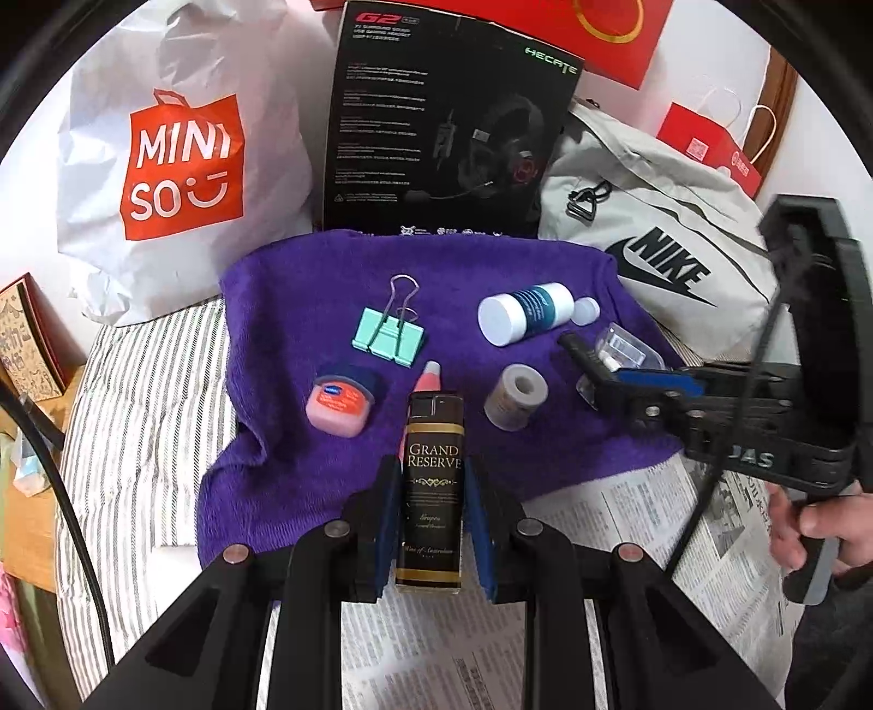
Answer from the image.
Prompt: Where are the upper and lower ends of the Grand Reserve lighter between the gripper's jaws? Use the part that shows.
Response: (436, 391) and (429, 591)

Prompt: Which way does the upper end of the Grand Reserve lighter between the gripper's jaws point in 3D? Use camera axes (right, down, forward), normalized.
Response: [0.03, -0.83, 0.55]

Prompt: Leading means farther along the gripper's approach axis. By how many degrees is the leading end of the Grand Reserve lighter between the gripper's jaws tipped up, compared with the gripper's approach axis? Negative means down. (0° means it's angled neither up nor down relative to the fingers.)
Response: 45

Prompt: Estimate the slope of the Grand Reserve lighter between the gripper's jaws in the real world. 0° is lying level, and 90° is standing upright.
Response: 8°

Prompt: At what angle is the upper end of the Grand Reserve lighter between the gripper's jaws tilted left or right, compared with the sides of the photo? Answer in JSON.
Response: {"direction": "right", "degrees": 2}

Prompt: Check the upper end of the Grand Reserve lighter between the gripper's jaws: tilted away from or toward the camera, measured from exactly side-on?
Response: away

